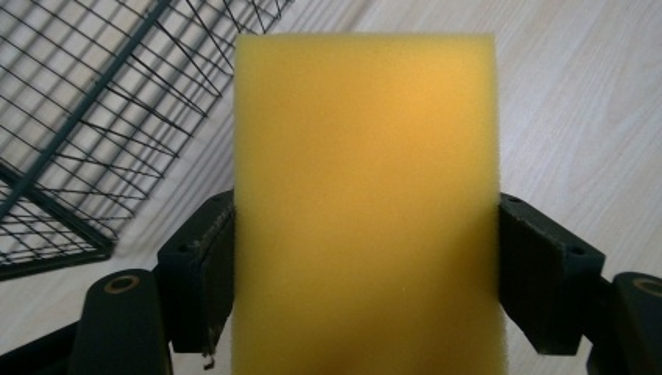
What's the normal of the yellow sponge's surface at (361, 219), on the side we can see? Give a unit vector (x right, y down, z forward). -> [-0.01, 0.01, -1.00]
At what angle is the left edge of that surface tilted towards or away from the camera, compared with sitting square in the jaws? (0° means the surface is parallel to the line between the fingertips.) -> 0°
